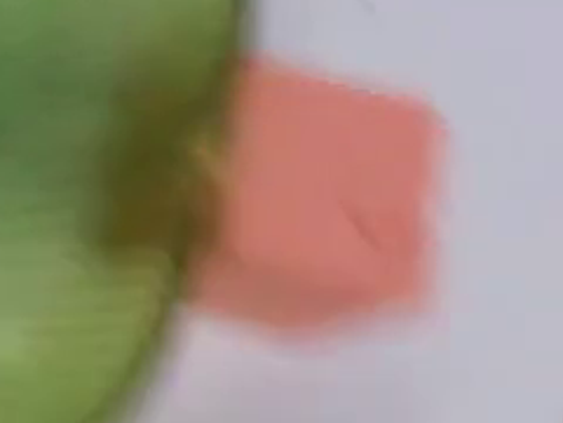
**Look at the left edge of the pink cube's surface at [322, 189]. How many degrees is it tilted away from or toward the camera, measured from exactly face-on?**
37 deg toward the camera

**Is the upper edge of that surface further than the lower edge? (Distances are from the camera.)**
yes

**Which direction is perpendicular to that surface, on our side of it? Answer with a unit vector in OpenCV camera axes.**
(0.58, -0.19, -0.80)

